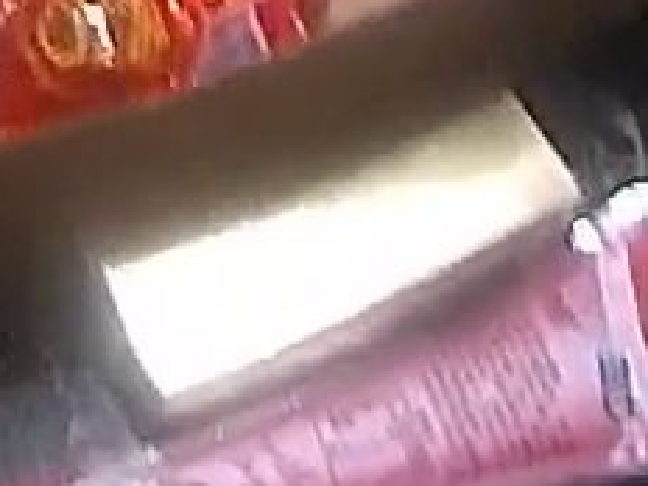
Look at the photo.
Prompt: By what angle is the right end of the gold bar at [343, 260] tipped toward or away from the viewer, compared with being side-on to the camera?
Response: 14° away.

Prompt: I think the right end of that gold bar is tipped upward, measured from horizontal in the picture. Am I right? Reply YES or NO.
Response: YES

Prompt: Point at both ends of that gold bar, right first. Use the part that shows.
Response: [554, 142] and [126, 365]

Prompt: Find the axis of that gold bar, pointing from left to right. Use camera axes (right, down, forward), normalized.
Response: [0.85, -0.47, 0.23]

